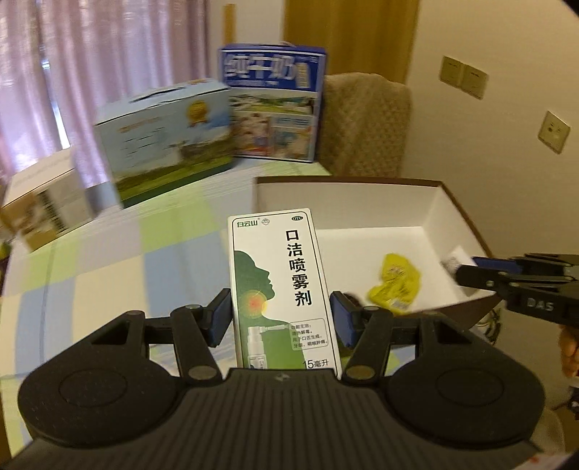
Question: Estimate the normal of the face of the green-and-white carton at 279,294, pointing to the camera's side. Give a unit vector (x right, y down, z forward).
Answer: (0.03, -0.47, -0.88)

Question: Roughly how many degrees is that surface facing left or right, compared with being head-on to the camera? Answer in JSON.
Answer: {"direction": "none", "degrees": 0}

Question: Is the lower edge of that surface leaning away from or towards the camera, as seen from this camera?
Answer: towards

